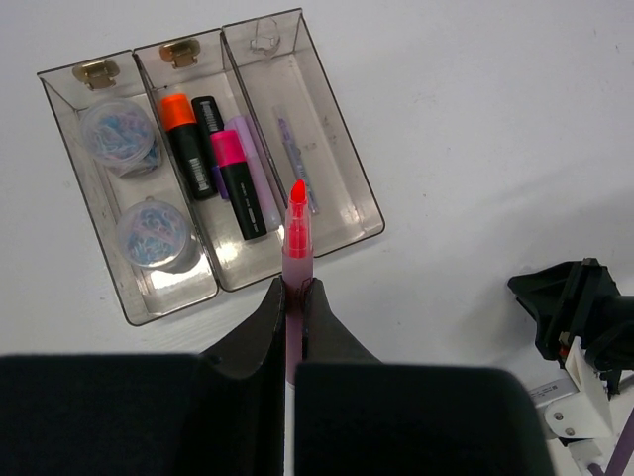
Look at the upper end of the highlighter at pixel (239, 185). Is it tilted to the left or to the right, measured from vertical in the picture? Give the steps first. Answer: Ends: upper (220, 131); lower (258, 237)
Result: To the left
